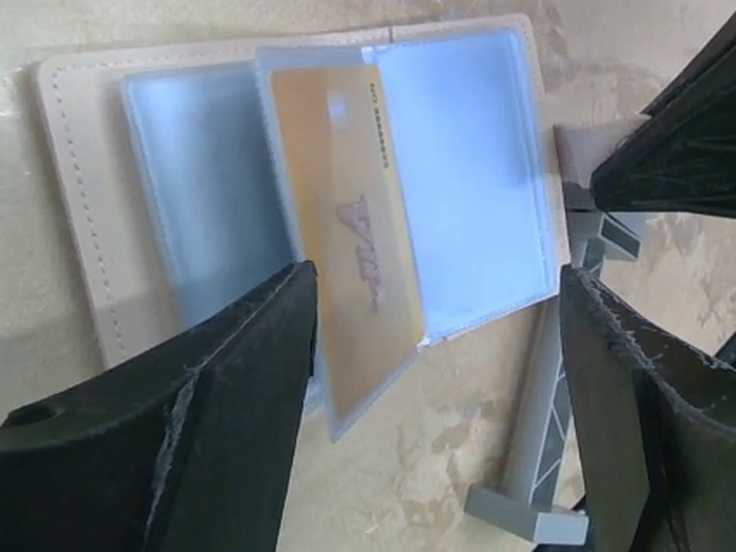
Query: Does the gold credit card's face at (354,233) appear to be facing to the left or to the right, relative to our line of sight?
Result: to the right
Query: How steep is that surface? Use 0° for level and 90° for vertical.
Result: 22°
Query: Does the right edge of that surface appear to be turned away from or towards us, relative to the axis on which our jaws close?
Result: away from us
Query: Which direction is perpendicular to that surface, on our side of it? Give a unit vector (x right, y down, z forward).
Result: x=0.86, y=-0.04, z=-0.52
